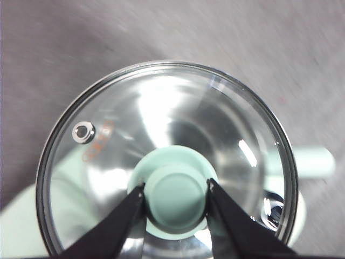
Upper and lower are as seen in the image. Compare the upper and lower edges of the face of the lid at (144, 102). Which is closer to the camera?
Lower.

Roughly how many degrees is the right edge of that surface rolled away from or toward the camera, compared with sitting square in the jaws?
Away by 6 degrees.

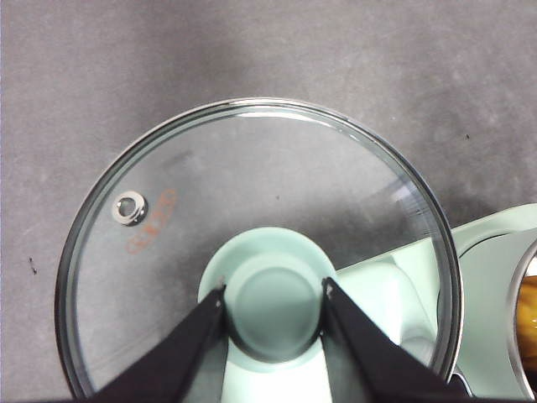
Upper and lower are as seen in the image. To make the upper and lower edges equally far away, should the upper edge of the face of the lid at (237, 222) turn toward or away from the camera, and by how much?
Turn it toward the camera by 9 degrees.

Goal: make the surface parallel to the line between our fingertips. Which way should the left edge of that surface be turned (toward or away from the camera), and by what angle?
Turn it away from the camera by 9 degrees.

